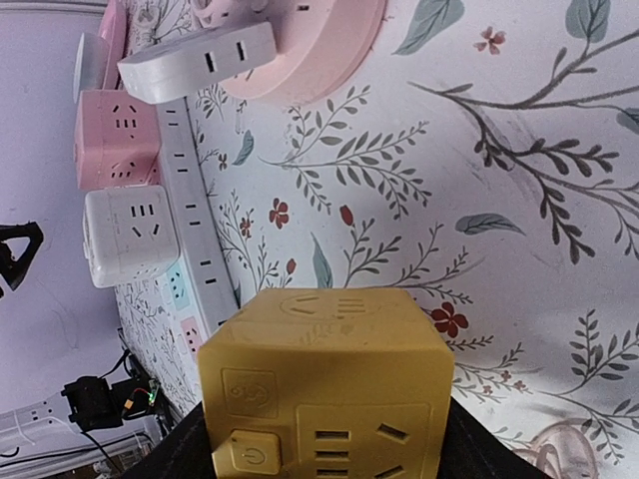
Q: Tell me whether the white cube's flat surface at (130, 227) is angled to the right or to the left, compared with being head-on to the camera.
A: Right.
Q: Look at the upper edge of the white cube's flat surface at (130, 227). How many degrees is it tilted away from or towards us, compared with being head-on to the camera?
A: 22° away.
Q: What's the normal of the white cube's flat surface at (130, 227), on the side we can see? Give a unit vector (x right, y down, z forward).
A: (0.64, -0.34, -0.68)
